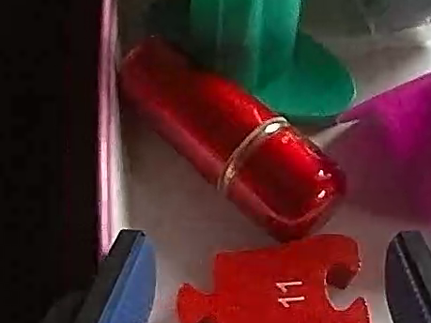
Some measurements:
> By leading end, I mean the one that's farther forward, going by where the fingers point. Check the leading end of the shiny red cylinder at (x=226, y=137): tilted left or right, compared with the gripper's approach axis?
Left
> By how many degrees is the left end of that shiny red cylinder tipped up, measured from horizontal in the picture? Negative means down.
40
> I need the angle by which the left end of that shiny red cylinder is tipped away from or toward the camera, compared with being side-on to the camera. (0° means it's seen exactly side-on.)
23 deg away
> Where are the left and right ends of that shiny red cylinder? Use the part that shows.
(x=128, y=54) and (x=325, y=219)
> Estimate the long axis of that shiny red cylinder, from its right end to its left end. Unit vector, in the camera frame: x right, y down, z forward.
x=-0.70, y=-0.61, z=0.37
